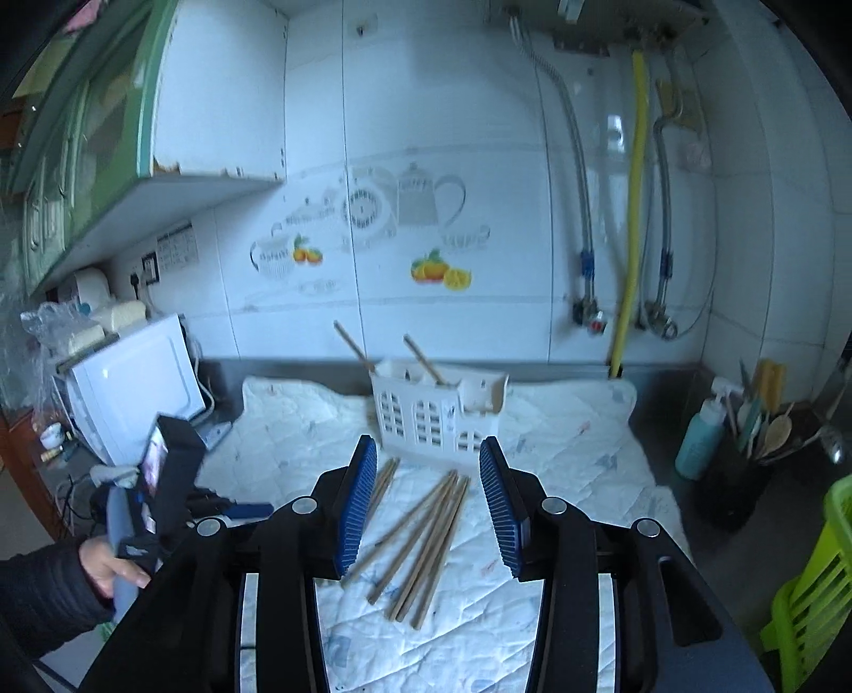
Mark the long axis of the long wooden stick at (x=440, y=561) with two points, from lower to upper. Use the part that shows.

(x=414, y=629) and (x=464, y=491)

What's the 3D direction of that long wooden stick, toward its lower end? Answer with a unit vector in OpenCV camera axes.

(-0.30, 0.35, -0.89)

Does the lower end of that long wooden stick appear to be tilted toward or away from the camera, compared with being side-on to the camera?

toward the camera

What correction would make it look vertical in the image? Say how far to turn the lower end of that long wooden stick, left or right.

turn it 20 degrees right

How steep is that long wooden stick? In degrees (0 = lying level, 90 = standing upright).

0 degrees

